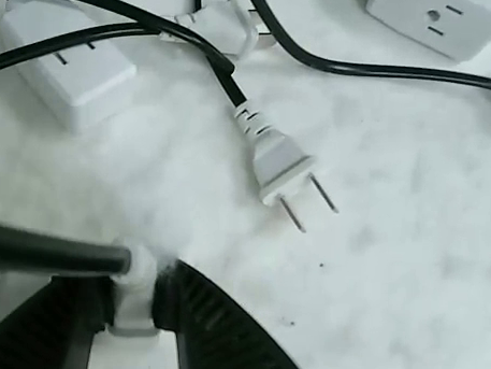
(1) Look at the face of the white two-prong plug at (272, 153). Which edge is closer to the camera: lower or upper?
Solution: lower
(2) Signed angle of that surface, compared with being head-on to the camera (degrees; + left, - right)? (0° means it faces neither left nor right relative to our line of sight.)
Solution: 6
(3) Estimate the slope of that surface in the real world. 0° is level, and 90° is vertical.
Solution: 22 degrees
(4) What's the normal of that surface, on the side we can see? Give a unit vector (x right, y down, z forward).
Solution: x=-0.15, y=-0.23, z=-0.96
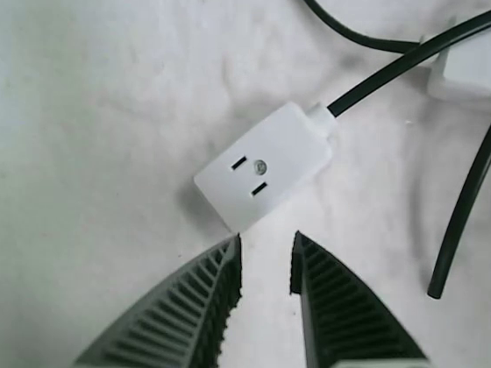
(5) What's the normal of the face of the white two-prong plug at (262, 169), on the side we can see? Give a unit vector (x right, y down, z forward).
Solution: x=-0.16, y=0.09, z=-0.98
